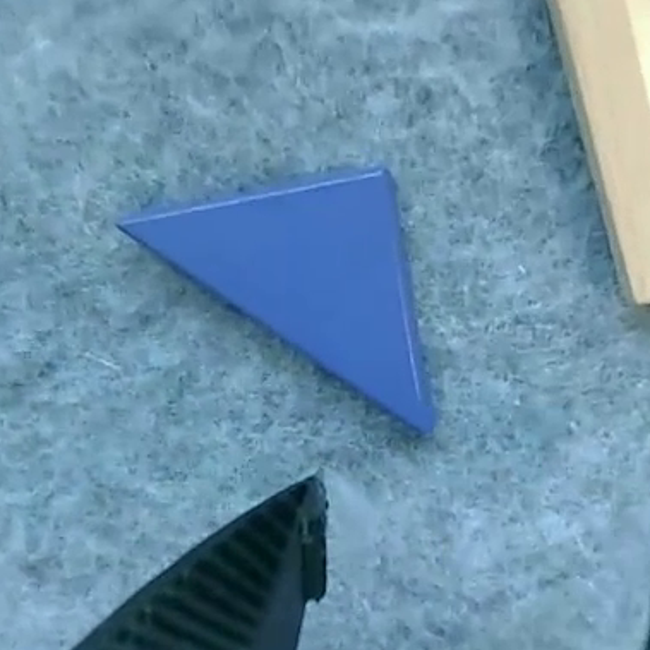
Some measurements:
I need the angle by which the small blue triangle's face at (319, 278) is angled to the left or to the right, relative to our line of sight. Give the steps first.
Normal (right, down, forward): (-0.12, 0.18, -0.98)
Result: left by 7°

